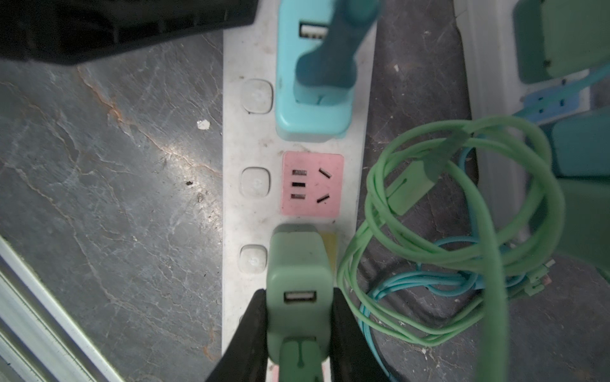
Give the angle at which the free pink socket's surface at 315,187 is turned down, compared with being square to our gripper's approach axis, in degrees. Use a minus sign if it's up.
-17

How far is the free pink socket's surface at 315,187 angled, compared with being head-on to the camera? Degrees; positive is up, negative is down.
-11

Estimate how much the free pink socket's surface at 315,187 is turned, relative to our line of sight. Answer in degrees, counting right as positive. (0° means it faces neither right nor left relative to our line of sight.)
8

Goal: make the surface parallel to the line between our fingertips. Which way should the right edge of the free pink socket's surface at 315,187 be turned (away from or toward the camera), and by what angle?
turn it toward the camera by 3°

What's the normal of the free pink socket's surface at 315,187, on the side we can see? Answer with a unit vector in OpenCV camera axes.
(0.08, 0.20, -0.98)

